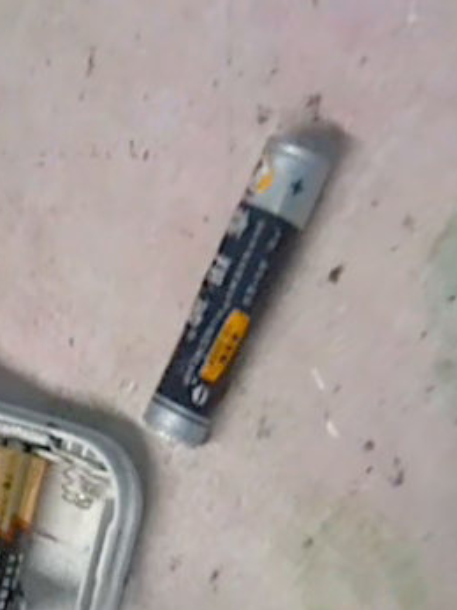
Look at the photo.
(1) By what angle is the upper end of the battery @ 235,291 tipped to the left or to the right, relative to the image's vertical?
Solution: Right by 26°
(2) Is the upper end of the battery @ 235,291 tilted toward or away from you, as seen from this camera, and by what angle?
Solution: Away by 3°
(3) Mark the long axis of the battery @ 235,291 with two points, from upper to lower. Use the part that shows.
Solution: 311,132 and 165,437
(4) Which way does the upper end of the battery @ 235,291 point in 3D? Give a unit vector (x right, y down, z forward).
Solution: (0.45, -0.89, 0.05)
